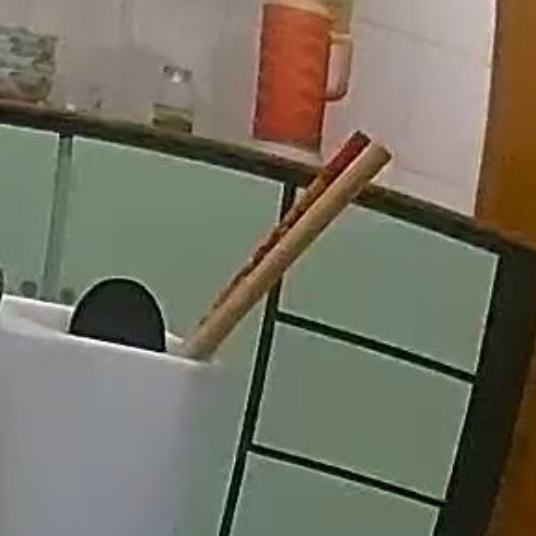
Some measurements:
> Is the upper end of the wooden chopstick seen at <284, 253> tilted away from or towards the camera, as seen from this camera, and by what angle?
6° towards
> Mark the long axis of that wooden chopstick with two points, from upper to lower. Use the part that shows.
<385, 146> and <182, 361>
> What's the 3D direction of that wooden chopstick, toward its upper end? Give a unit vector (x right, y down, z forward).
[0.68, -0.72, -0.12]
